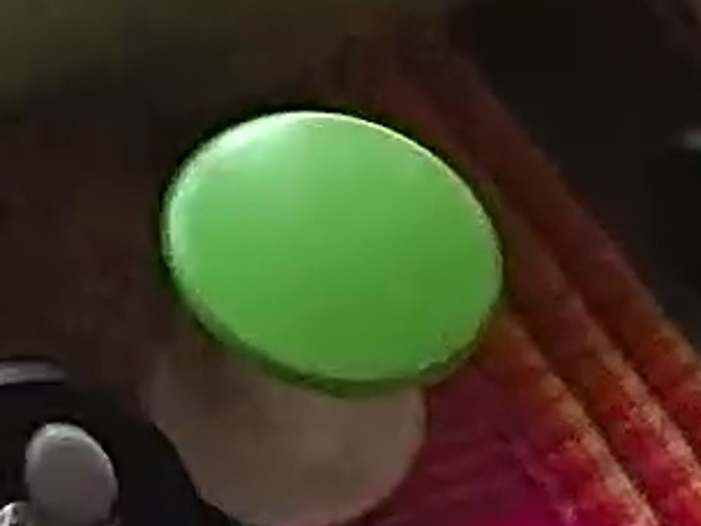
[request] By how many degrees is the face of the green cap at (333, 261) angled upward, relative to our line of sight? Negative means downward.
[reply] 37
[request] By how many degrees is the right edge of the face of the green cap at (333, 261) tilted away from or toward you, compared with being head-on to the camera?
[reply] Away by 18 degrees.
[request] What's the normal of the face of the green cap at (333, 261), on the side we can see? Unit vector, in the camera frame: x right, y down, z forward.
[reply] [0.25, -0.58, -0.77]
